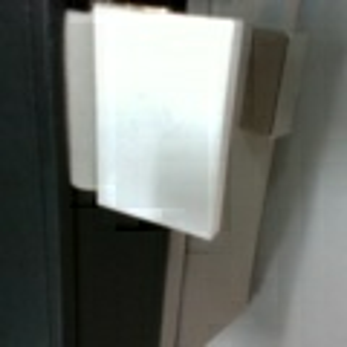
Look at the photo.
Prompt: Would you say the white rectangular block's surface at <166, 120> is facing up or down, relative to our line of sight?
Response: Down

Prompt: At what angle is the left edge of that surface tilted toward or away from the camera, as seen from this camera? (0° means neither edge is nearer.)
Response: 31 degrees away from the camera

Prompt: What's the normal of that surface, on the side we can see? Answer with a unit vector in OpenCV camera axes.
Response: (-0.49, 0.27, -0.83)

